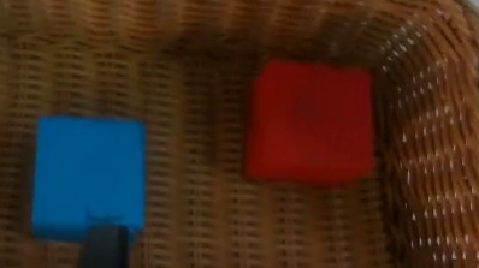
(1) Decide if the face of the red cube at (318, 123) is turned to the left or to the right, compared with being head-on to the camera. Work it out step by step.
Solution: Normal (right, down, forward): [0.21, -0.27, -0.94]
Result: To the right.
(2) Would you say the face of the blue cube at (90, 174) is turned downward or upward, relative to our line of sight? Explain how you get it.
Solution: Normal (right, down, forward): [0.25, -0.29, -0.92]
Result: Upward.
